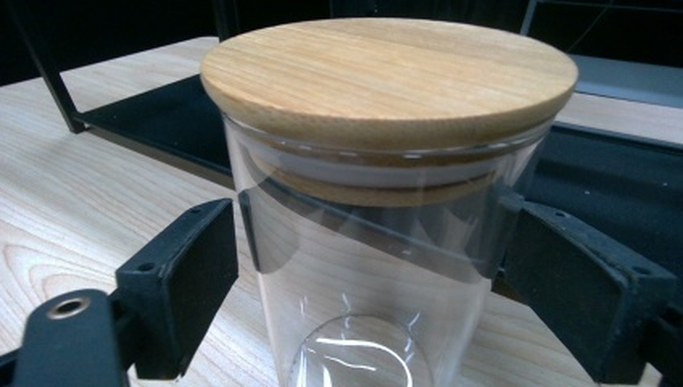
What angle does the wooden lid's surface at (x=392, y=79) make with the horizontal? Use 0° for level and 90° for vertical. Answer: 1 deg
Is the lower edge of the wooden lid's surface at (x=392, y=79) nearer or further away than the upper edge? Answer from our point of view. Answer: Nearer
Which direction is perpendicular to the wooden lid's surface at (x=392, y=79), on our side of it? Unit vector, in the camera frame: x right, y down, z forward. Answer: (-0.01, -0.80, -0.60)
